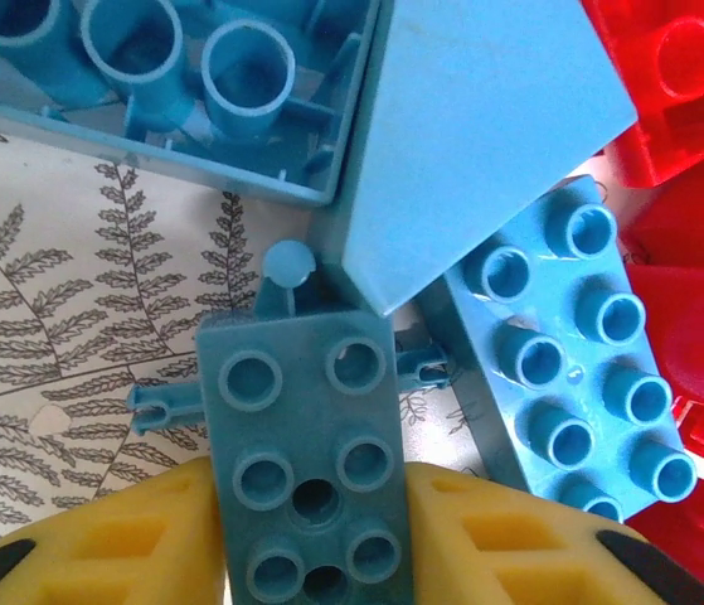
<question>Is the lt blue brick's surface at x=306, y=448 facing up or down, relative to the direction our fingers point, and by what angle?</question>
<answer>19° up</answer>
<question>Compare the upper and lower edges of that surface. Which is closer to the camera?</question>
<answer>the upper edge</answer>
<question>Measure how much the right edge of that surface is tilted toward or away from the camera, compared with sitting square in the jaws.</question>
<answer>7° away from the camera</answer>
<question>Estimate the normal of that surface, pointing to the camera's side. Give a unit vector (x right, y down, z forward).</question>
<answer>x=0.20, y=0.11, z=-0.97</answer>
